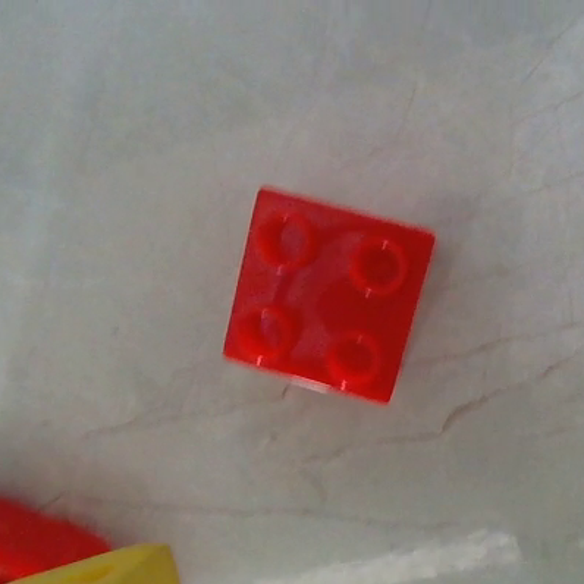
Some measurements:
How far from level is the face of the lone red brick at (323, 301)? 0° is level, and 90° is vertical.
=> 2°.
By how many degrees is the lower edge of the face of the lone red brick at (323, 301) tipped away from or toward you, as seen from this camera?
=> 5° away.
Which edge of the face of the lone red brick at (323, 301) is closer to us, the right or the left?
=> Right.
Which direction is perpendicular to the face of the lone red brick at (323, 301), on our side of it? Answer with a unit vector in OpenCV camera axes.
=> x=-0.22, y=0.07, z=-0.97
